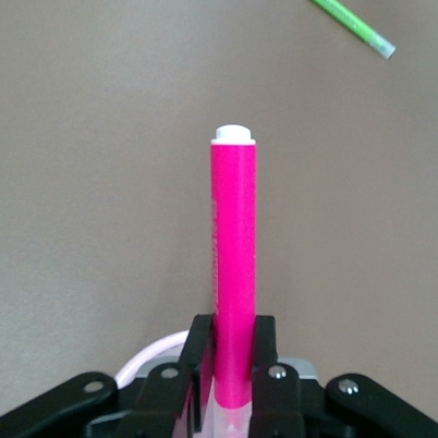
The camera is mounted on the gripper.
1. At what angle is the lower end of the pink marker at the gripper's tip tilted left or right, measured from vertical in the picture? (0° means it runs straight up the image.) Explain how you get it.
Ends: lower (235, 408); upper (234, 125)
Result: 0 degrees
